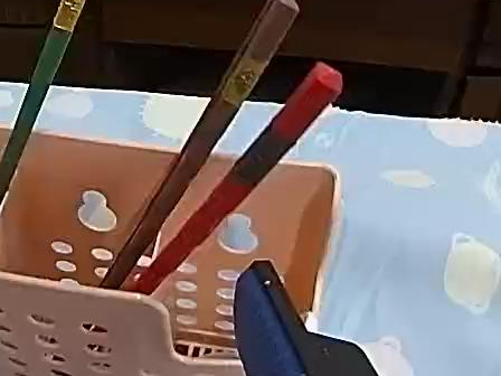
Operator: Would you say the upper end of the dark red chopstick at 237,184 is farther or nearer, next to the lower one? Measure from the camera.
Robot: Nearer.
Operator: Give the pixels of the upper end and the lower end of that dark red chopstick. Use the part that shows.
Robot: 334,69 and 135,296
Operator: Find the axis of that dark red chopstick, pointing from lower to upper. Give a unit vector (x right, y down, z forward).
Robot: x=0.50, y=-0.54, z=-0.68
